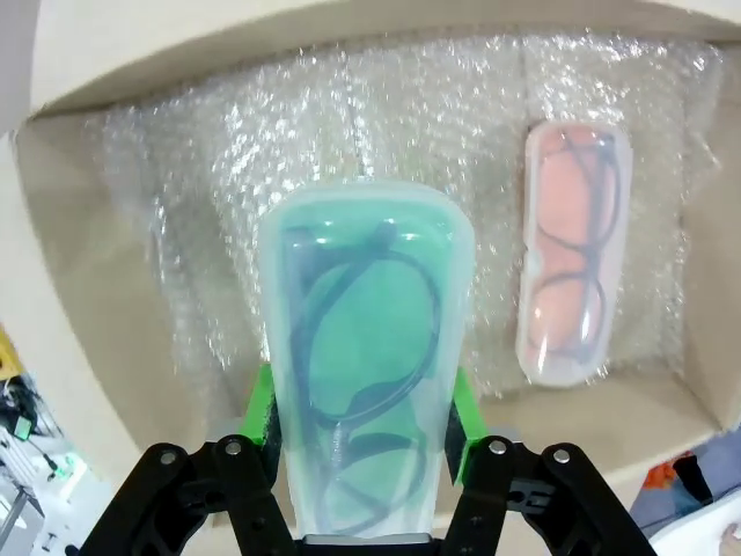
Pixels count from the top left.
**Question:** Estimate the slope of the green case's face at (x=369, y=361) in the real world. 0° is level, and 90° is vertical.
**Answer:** 11°.

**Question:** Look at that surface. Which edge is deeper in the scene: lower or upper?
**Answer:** Lower.

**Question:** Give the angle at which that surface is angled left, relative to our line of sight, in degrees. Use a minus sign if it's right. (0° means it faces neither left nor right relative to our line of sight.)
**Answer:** -2

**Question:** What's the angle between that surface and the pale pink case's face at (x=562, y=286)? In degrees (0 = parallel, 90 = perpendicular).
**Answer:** 13°.

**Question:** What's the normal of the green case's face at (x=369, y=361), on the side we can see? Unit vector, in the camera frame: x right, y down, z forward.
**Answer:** x=0.03, y=0.24, z=-0.97

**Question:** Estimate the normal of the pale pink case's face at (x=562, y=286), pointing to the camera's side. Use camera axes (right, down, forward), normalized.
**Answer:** x=-0.11, y=0.41, z=-0.91

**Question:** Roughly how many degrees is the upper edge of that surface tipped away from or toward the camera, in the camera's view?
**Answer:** 27° toward.

